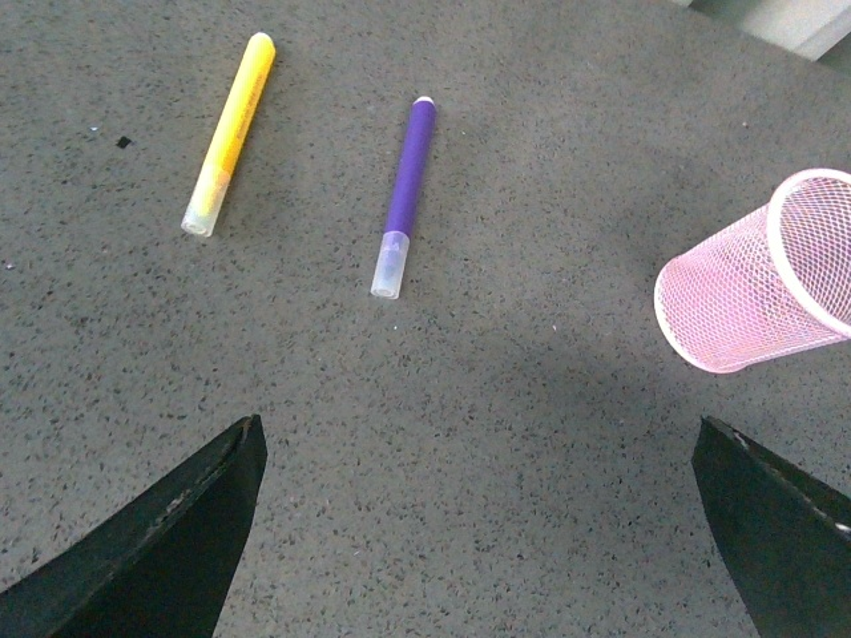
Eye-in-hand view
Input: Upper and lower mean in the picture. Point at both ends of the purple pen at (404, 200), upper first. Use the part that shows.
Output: (426, 97) and (383, 297)
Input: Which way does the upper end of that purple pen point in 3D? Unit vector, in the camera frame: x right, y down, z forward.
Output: (0.16, -0.91, 0.38)
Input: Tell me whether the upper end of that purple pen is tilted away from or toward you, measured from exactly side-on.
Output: Away from me
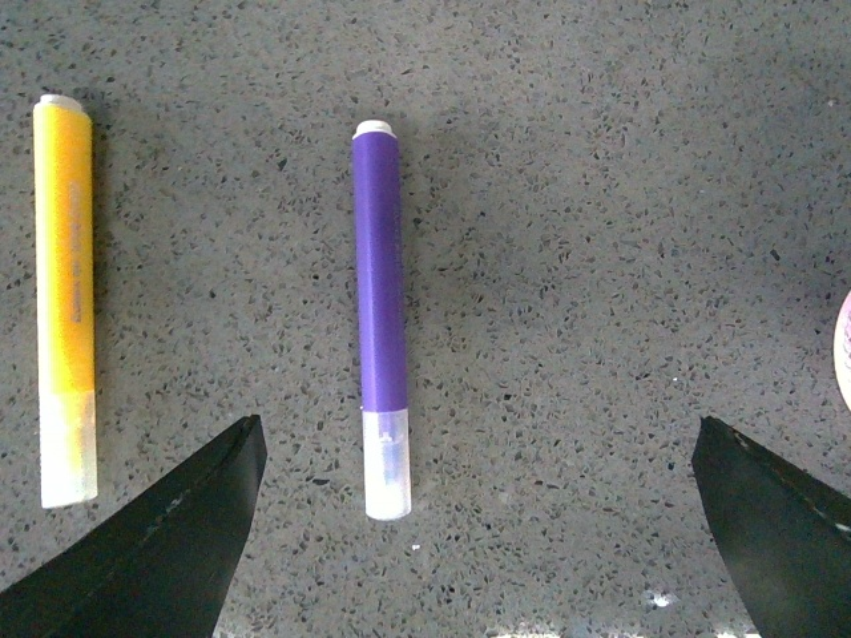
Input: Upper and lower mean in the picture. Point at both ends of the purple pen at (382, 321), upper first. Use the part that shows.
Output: (372, 121) and (392, 519)
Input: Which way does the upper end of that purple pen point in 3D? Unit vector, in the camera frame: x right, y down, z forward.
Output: (-0.05, -0.99, 0.09)
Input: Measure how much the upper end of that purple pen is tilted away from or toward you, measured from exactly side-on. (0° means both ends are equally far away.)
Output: Away from me by 6 degrees
